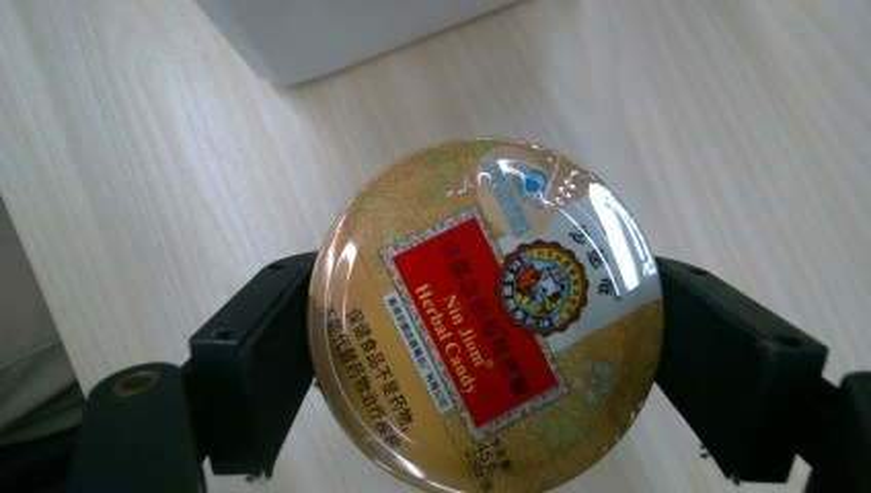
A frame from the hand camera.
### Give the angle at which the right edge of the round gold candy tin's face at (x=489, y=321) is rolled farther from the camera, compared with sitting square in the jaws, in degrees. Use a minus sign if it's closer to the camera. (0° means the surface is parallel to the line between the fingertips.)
1

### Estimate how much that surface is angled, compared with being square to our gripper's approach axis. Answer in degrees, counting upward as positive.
20

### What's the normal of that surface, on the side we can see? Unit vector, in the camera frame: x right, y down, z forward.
x=0.03, y=-0.04, z=-1.00

